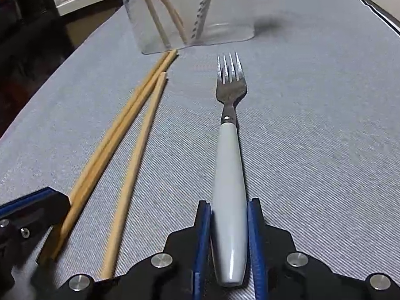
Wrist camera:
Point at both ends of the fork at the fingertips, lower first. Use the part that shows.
(229, 286) and (229, 53)

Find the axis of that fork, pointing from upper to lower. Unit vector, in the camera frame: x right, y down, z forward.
(-0.08, 0.66, -0.75)

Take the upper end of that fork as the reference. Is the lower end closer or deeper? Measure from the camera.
Closer

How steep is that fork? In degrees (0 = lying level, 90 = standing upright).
5 degrees

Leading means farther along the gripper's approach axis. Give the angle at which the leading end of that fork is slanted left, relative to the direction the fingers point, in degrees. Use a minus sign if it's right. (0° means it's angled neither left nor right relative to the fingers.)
0

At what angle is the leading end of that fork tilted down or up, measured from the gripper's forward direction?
Up by 25 degrees

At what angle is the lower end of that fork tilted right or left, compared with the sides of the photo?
0 degrees

